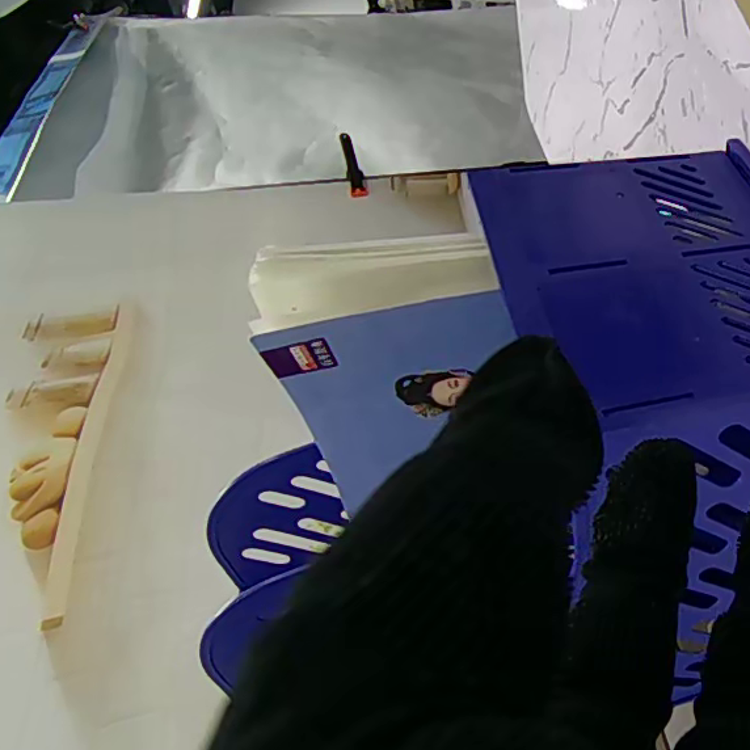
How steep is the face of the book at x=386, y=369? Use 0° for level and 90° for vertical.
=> 89°
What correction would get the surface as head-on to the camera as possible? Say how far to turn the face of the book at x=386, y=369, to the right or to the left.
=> turn it 8° to the left
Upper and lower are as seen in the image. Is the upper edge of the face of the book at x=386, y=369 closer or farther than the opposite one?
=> closer
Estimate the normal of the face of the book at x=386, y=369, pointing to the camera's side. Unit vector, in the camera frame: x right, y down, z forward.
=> x=0.08, y=0.78, z=-0.62
